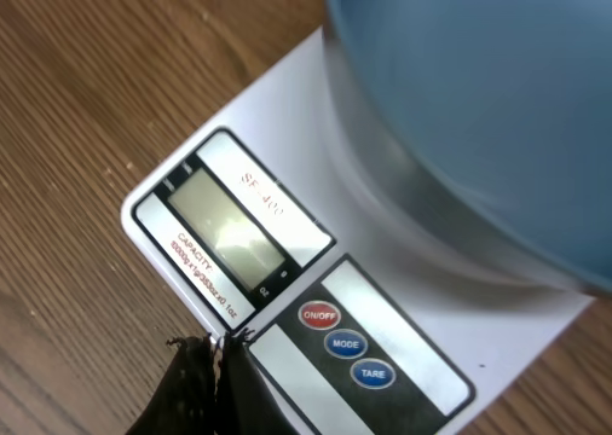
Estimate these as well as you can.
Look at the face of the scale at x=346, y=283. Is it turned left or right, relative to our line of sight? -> right
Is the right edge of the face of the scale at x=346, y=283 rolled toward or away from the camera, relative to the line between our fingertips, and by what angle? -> toward the camera by 7°
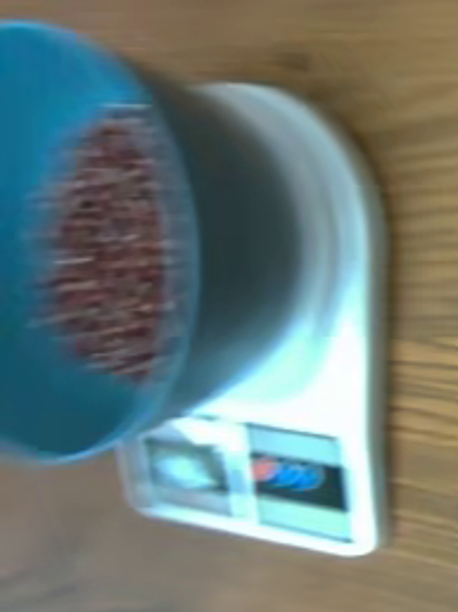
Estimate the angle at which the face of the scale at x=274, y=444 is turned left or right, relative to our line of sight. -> left by 50°
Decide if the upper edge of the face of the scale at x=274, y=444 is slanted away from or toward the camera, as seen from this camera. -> toward the camera
